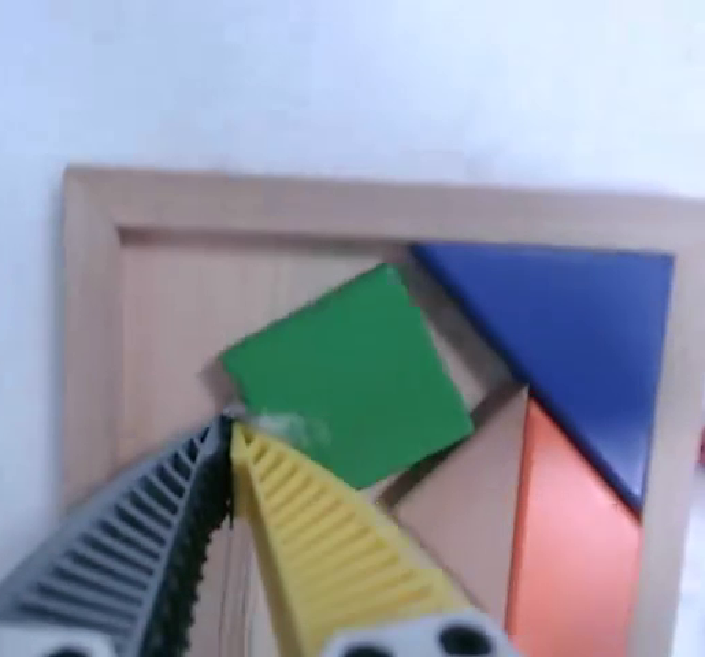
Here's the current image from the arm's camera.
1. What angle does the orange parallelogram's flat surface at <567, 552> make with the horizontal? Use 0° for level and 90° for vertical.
1 deg
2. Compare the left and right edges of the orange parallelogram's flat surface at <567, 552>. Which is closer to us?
left
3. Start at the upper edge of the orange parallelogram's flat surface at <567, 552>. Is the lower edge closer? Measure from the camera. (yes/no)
no
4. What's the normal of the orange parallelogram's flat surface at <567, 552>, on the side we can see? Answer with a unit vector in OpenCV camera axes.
(0.19, 0.11, -0.97)
